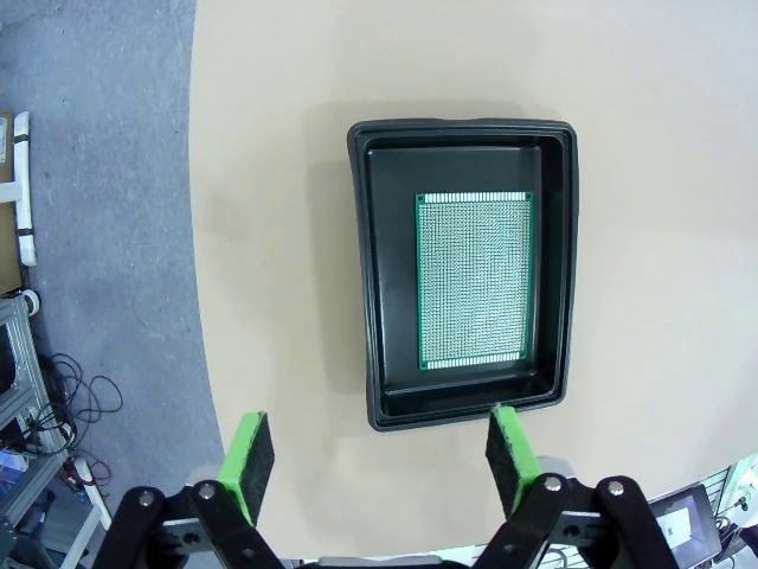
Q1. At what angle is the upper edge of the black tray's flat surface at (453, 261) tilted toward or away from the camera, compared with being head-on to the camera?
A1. 13° toward.

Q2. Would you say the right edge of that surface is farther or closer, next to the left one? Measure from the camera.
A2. Farther.

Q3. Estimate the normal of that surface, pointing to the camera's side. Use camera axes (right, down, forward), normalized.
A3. x=0.10, y=0.26, z=-0.96

